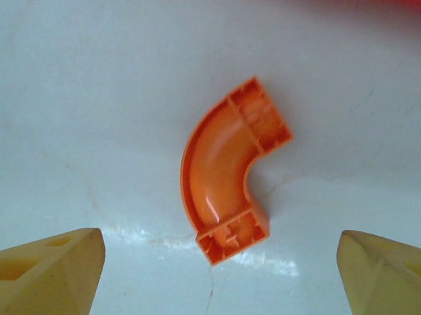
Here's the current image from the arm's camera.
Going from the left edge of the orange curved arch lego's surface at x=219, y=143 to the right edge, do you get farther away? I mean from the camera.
no
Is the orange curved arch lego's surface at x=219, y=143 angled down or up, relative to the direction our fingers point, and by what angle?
19° up
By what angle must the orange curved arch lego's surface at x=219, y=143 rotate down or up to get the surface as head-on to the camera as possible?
turn it 8° up
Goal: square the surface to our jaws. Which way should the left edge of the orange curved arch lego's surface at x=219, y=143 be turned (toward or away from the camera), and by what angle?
turn it 19° toward the camera
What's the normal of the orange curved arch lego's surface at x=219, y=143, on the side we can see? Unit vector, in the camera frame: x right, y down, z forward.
x=-0.36, y=0.17, z=-0.92
